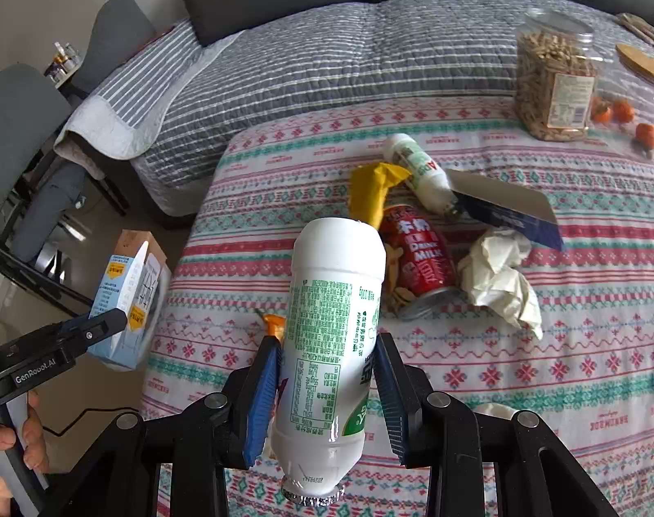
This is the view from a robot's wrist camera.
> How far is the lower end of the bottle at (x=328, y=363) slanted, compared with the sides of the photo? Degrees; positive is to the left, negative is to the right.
8
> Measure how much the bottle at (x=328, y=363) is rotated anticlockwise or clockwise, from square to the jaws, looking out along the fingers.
8° clockwise
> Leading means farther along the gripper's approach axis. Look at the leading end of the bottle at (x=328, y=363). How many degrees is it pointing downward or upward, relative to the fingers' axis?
67° up
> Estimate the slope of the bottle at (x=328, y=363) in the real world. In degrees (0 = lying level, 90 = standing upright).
17°
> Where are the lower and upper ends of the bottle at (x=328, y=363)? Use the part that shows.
(x=308, y=505) and (x=346, y=218)
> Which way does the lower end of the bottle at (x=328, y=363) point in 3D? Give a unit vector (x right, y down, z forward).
[-0.13, 0.98, -0.15]
